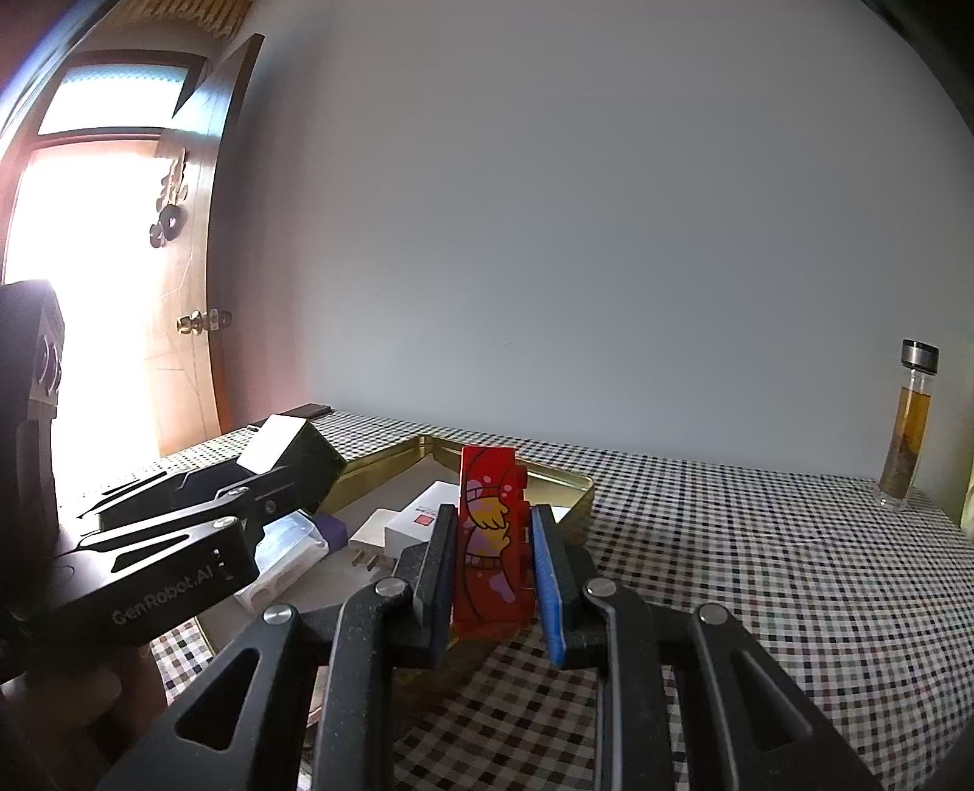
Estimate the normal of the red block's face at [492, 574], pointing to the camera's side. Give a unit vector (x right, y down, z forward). x=0.05, y=-0.48, z=-0.87
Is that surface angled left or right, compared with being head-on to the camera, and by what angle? Right by 3 degrees.
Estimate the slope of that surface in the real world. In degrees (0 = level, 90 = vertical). 48 degrees.
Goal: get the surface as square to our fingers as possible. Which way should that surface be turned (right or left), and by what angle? Turn it left by 4 degrees.
